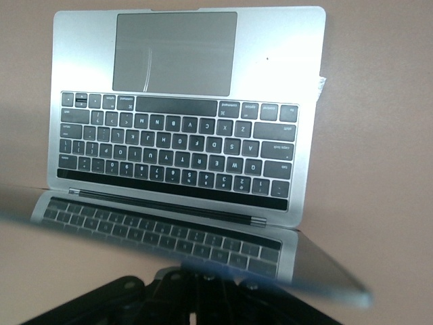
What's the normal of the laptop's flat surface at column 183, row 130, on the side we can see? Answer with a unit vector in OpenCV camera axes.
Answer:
[-0.23, 0.04, -0.97]
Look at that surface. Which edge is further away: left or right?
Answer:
The left edge
